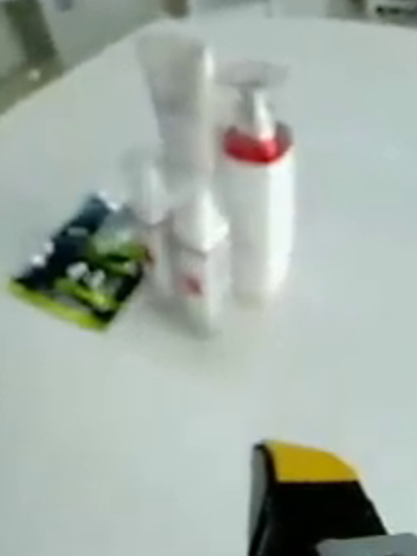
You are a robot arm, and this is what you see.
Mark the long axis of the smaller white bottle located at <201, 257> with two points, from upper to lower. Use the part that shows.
<195, 180> and <203, 335>
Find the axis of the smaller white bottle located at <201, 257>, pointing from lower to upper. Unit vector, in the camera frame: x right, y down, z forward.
[-0.03, -0.79, -0.61]
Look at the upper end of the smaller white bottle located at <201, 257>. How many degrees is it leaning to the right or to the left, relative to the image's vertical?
3 degrees to the left
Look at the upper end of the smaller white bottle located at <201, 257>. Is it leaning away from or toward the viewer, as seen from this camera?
Toward the viewer
